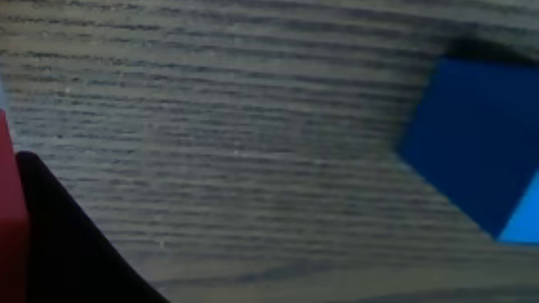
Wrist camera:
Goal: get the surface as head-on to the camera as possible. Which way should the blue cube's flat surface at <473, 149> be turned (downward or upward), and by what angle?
turn it 1 degree down
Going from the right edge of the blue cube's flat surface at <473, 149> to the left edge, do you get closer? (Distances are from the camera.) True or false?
false
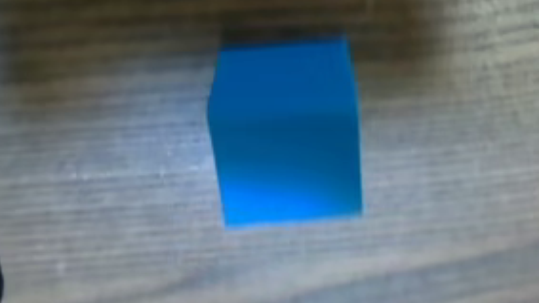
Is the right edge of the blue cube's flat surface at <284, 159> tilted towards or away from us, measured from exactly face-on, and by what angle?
0 degrees
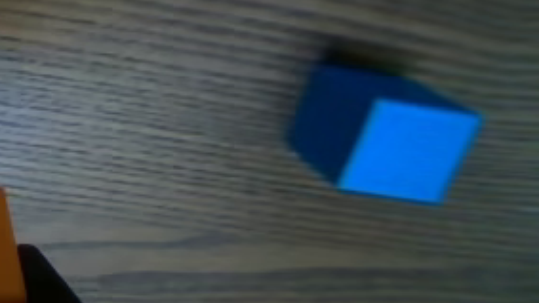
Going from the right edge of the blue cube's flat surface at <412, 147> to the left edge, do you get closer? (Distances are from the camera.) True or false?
true
